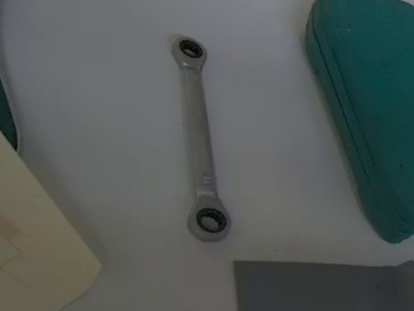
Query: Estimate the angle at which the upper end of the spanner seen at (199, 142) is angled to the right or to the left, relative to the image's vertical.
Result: To the left by 7 degrees.
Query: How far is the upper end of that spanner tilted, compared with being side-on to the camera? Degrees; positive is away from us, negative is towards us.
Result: 34
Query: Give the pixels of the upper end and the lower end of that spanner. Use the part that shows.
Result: (187, 37) and (211, 241)
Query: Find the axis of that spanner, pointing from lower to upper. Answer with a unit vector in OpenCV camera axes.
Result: [-0.05, -0.85, 0.53]
